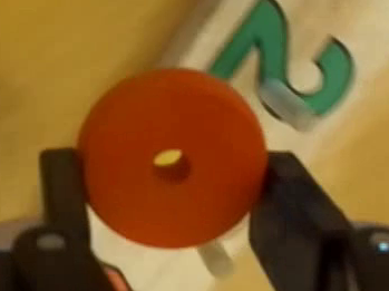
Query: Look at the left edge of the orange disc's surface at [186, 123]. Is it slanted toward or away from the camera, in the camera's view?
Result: toward
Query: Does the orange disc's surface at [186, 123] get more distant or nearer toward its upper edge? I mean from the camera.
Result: nearer
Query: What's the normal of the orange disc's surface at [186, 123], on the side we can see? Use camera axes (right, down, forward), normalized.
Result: x=0.17, y=0.36, z=-0.92
